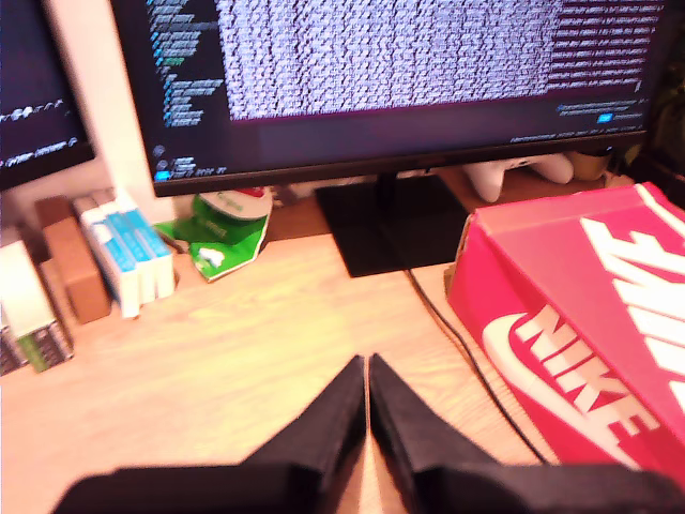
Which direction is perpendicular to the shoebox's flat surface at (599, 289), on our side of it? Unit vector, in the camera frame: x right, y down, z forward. (0.03, -0.78, -0.63)
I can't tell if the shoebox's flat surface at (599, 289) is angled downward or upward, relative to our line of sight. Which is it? Upward
